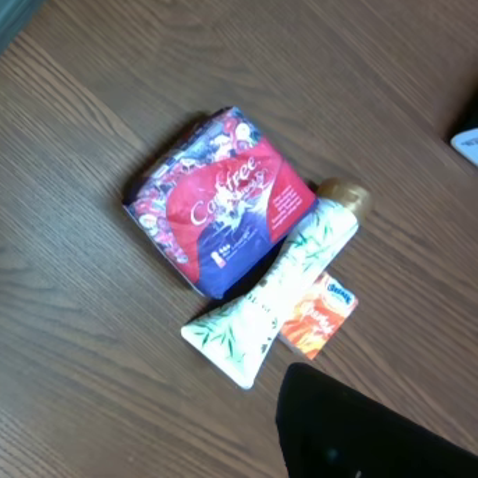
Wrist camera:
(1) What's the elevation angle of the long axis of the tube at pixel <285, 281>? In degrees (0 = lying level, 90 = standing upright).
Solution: 0°
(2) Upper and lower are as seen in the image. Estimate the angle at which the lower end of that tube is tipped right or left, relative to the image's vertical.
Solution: left by 39°
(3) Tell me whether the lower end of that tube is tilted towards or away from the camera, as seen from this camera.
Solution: towards
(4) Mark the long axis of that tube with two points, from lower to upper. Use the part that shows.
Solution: <216, 366> and <360, 186>
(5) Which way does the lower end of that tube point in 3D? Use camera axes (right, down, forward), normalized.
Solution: (-0.57, 0.77, -0.29)
